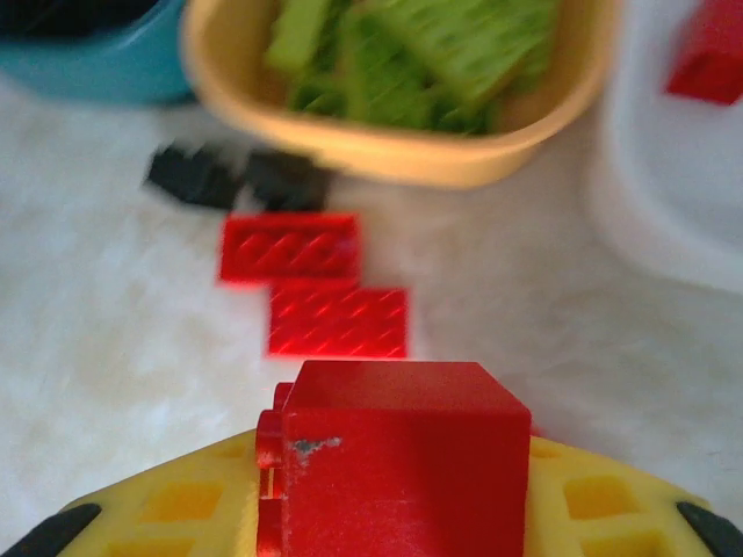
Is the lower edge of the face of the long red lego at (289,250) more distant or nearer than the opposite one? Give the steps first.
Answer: Normal (right, down, forward): x=-0.13, y=-0.16, z=-0.98
Result: nearer
